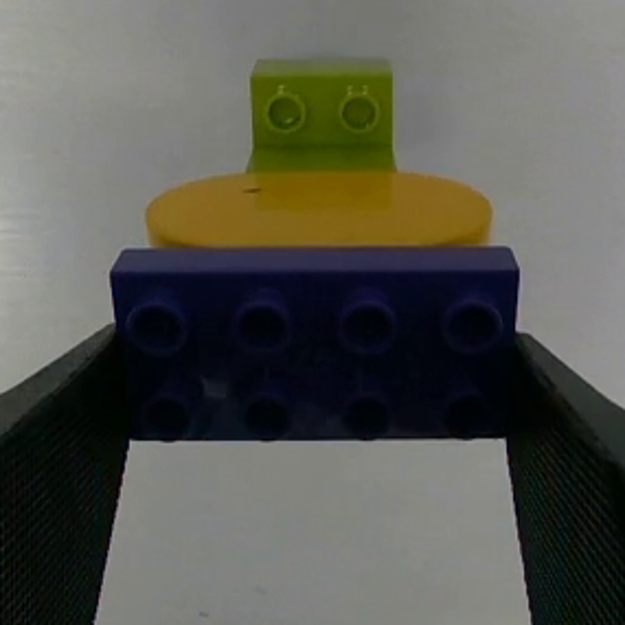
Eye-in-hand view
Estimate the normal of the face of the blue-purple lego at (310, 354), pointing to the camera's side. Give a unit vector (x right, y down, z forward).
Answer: x=-0.03, y=0.40, z=-0.92
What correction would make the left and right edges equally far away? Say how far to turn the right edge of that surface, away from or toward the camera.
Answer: Turn it 2° away from the camera
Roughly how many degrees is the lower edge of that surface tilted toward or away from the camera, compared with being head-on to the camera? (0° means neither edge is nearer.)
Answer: 26° away
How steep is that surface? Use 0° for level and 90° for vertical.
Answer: 15°
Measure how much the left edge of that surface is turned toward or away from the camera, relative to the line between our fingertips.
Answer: 1° toward
